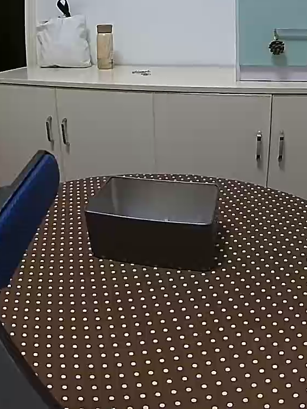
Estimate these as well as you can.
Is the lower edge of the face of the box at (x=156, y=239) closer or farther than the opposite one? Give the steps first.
Normal (right, down, forward): x=-0.24, y=0.51, z=-0.83
Result: Farther.
